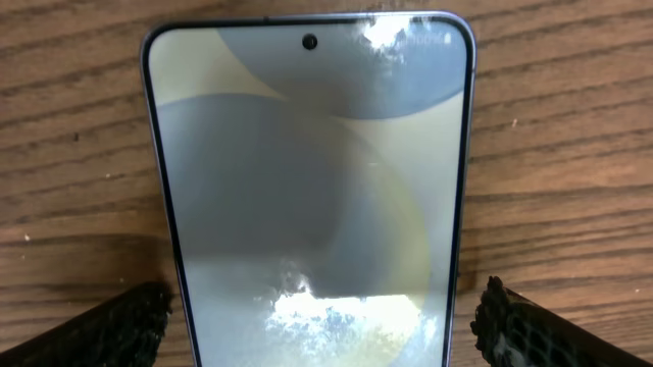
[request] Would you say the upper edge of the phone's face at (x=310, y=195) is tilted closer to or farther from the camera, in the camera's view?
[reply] Closer to the camera
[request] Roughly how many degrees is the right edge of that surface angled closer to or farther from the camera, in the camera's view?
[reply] 1° farther from the camera
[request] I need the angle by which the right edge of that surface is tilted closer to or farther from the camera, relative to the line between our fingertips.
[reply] 4° farther from the camera
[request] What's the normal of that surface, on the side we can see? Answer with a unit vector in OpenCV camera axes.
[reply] x=0.06, y=0.31, z=-0.95
